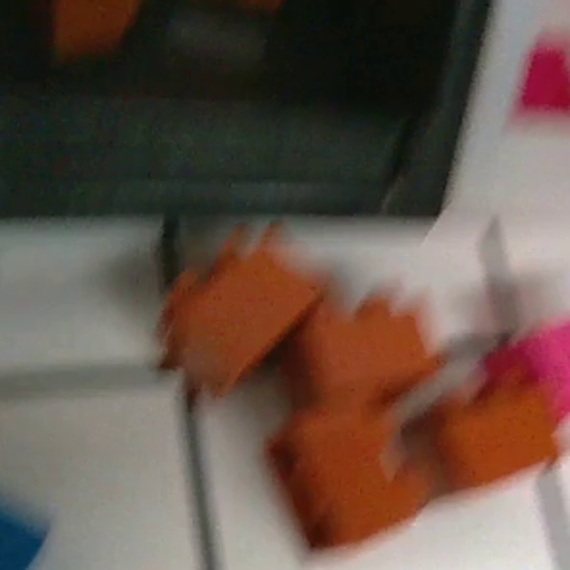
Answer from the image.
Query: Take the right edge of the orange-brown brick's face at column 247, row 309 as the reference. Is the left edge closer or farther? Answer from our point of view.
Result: closer
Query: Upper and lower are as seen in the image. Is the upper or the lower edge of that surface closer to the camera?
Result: the lower edge
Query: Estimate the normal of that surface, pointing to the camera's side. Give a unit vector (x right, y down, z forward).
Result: [0.25, -0.35, -0.90]
